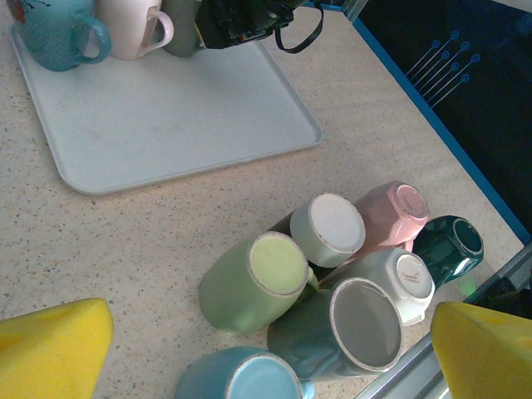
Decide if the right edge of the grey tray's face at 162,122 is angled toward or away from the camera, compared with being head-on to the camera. away from the camera
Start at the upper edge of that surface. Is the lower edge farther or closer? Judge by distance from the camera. closer
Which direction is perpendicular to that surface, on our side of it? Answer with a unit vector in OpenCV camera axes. x=0.41, y=-0.49, z=-0.77
